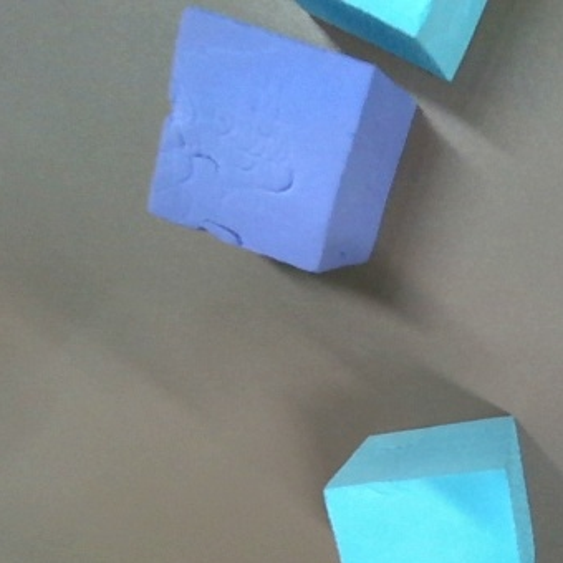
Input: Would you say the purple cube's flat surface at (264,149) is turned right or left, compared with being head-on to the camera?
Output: Left.
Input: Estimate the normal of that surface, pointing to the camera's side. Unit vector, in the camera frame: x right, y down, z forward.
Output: (-0.39, 0.08, -0.92)
